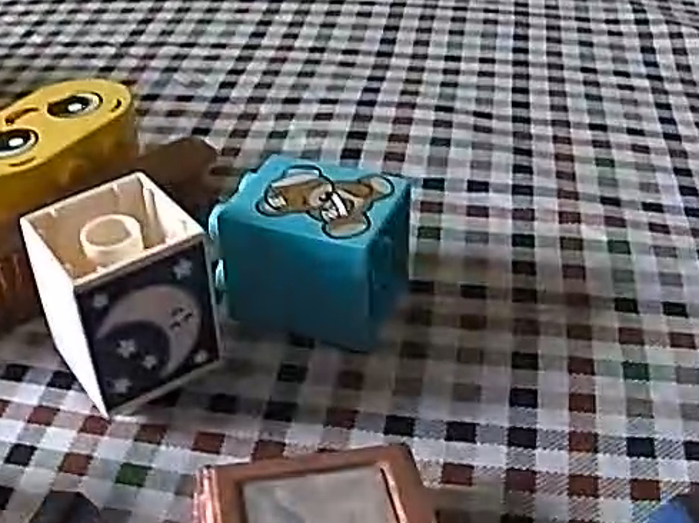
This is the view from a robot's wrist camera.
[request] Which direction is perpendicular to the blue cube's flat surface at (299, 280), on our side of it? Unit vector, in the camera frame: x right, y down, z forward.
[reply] [-0.38, 0.52, -0.77]
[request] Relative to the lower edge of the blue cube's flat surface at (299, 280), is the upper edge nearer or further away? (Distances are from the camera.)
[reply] Nearer.
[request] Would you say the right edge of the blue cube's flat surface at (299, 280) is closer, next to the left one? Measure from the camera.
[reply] Yes.
